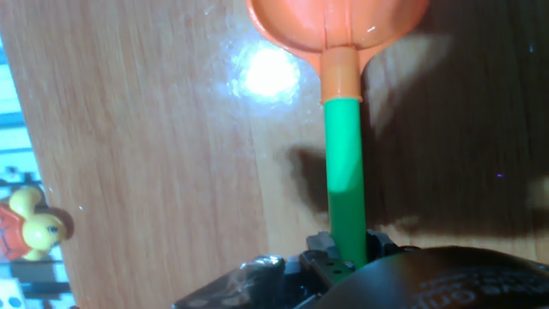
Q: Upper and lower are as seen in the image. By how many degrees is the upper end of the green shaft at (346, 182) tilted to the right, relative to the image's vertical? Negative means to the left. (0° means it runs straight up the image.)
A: -2
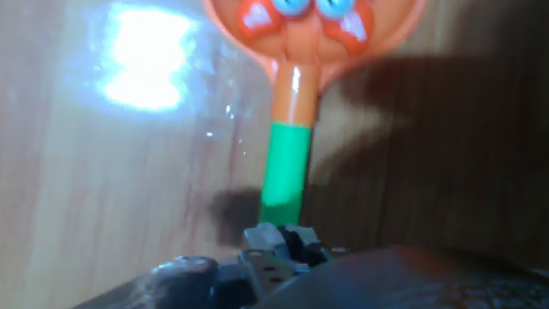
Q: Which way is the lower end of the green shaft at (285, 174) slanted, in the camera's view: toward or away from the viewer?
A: away from the viewer
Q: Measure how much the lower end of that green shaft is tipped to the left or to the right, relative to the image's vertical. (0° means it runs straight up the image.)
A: to the left by 7°
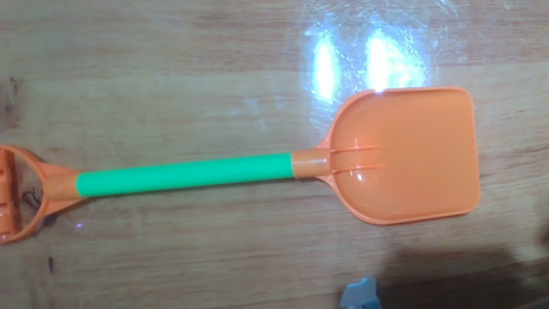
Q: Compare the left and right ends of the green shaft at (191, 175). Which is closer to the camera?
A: the right end
